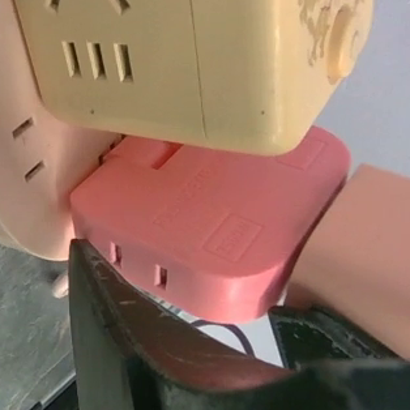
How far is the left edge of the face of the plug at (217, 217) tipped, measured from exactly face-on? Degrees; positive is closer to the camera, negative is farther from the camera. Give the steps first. Normal (right, down, forward): [-0.03, -0.66, -0.75]
Result: -1
